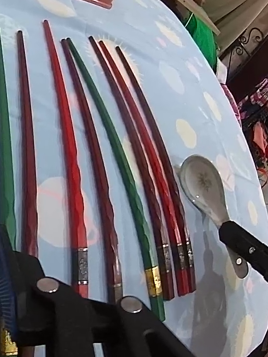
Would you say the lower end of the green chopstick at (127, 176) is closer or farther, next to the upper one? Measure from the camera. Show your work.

Ends: lower (158, 322); upper (67, 38)
Axis, upper to lower (right, down, forward): x=0.33, y=0.92, z=-0.22
Result: closer

